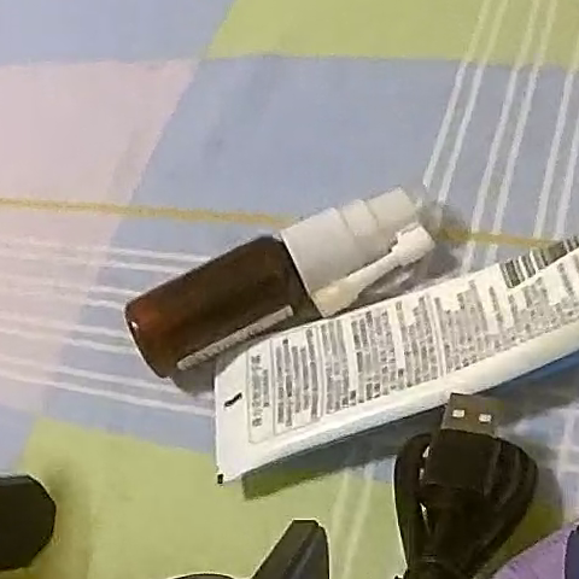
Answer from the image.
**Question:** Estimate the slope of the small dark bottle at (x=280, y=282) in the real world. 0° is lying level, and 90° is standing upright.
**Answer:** 6°

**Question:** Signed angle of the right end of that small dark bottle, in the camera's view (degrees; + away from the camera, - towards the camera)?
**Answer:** 1

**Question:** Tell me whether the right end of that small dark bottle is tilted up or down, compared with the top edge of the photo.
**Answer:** up

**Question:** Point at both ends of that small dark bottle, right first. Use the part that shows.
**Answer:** (x=424, y=219) and (x=137, y=347)

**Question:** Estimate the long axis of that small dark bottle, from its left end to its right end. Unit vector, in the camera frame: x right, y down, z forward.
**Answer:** (0.91, -0.40, 0.02)

